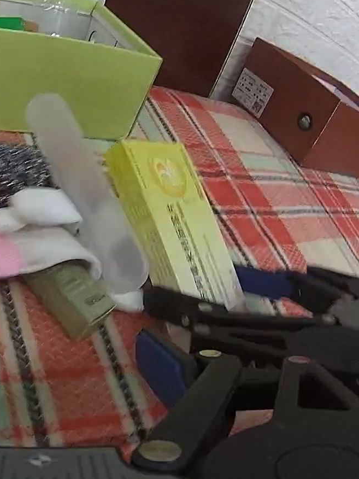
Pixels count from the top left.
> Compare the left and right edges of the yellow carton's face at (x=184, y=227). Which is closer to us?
left
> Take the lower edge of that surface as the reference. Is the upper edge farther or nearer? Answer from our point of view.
farther
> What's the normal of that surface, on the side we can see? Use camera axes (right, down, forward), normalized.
[0.74, -0.32, -0.60]
